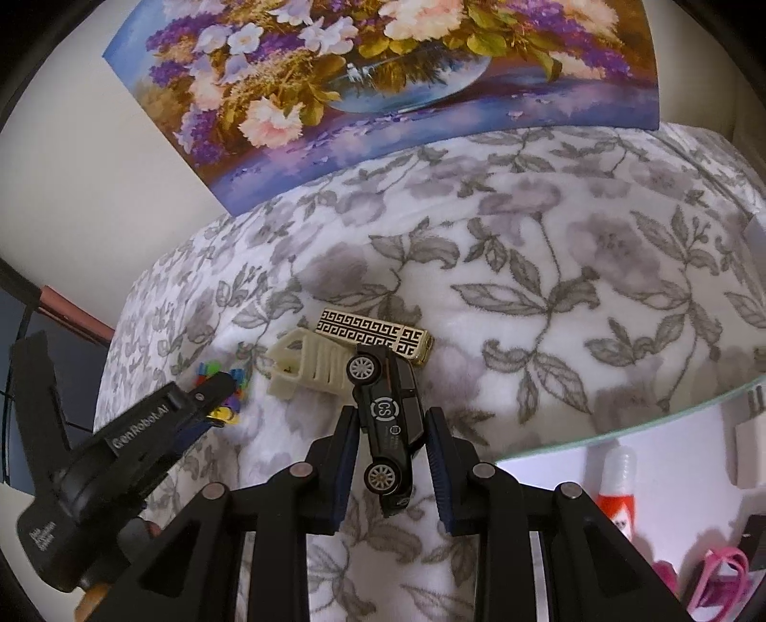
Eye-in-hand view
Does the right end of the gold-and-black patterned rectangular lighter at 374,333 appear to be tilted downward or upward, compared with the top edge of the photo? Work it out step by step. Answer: Ends: right 430,348; left 317,318
Result: Downward.
